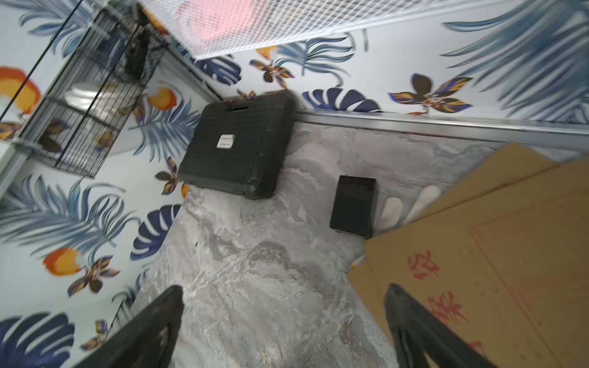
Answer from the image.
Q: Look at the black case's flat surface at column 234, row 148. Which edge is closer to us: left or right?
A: The right edge.
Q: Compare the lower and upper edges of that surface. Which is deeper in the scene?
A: The upper edge.
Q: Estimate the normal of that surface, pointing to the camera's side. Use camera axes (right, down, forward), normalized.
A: [-0.46, -0.35, -0.82]
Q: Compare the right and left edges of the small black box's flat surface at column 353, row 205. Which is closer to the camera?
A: The right edge.
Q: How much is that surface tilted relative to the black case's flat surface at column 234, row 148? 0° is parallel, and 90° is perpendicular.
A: 2°.
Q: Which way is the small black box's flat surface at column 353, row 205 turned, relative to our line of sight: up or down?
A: Up.
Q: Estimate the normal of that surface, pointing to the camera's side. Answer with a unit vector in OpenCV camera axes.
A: [-0.45, -0.33, -0.83]
